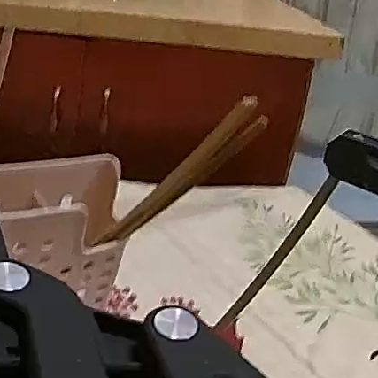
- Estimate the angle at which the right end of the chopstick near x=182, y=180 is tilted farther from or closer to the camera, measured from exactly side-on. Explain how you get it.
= Ends: right x=261, y=104; left x=97, y=249
Axis, left to right (right, down, forward): [0.72, -0.59, -0.38]
Result: Closer by 23°
